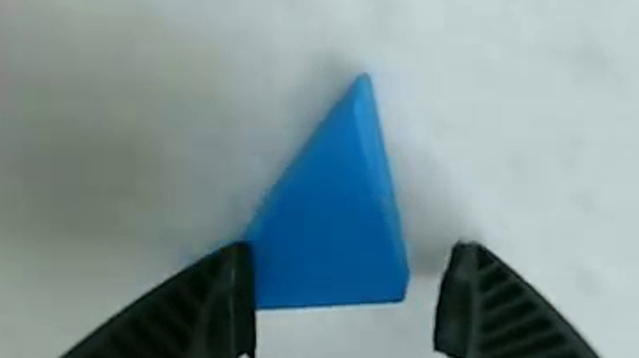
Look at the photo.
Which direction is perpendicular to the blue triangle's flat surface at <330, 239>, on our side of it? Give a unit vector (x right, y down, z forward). x=-0.13, y=0.54, z=-0.83
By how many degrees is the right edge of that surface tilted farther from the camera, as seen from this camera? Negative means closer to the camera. -9
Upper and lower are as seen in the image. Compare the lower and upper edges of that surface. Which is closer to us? the upper edge
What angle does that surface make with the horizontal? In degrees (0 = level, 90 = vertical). 5 degrees
